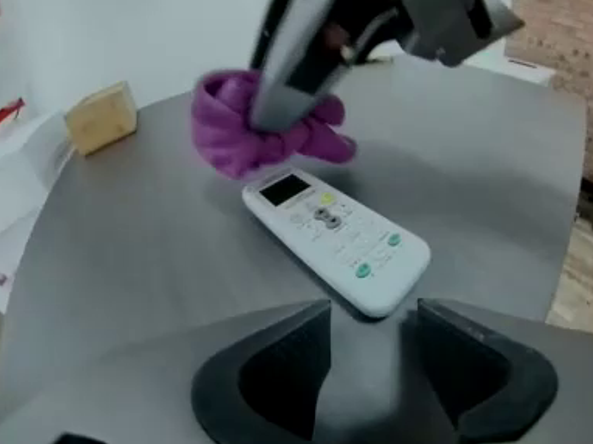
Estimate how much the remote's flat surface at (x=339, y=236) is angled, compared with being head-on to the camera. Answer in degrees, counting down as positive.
-37
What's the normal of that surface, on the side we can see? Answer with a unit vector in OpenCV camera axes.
(-0.23, -0.65, -0.73)
